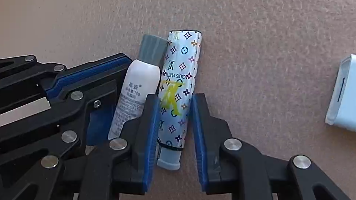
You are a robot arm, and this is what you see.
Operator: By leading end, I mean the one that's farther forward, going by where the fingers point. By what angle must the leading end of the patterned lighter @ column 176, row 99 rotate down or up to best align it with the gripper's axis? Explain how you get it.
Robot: Ends: upper column 184, row 29; lower column 167, row 169
Axis, lower to upper (right, down, forward): (0.12, -0.99, -0.10)
Fingers: (-0.01, -0.49, 0.87)
Result: turn it down by 67 deg
